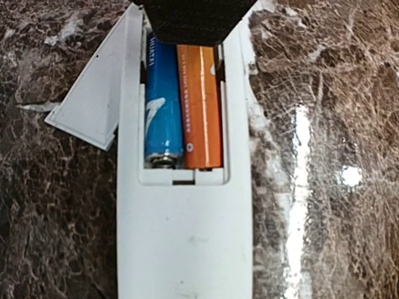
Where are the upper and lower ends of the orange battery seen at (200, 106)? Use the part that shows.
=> (196, 43) and (204, 169)
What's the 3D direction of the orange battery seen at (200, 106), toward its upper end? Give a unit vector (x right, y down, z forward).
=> x=-0.05, y=-0.97, z=0.23
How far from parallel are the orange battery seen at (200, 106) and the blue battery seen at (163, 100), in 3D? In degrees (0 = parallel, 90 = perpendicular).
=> 3 degrees.
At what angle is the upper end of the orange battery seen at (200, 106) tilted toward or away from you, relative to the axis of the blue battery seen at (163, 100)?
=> Toward by 3 degrees.
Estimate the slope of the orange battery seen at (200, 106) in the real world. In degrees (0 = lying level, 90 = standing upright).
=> 3 degrees.
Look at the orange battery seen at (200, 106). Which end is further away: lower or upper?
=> Upper.
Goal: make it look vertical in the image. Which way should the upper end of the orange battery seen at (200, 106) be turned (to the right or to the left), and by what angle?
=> Turn it right by 4 degrees.
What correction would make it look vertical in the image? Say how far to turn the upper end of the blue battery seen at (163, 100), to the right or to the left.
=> Turn it right by 1 degree.
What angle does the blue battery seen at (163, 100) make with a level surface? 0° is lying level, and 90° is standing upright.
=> 1 degree.
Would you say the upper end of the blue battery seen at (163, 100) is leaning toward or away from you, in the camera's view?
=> Away.
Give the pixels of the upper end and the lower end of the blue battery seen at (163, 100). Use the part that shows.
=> (162, 32) and (164, 168)
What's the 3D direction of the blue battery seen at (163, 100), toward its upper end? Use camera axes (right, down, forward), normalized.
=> x=-0.03, y=-0.96, z=0.27
